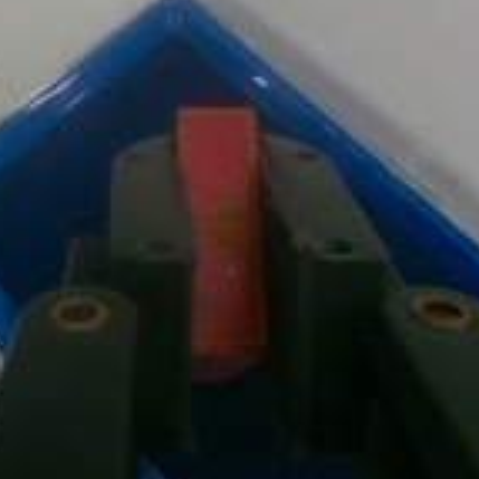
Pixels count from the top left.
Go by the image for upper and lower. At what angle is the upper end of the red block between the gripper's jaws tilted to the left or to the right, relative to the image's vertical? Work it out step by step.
Ends: upper 217,107; lower 232,380
Result: 3° to the left

